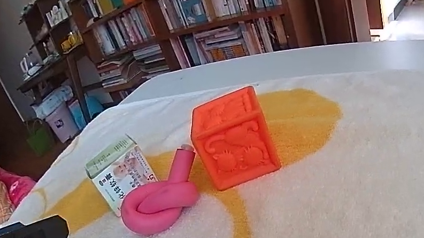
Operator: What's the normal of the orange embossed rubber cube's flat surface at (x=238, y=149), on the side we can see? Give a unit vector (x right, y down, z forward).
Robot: [-0.02, 0.40, -0.92]
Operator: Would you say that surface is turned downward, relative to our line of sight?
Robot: yes
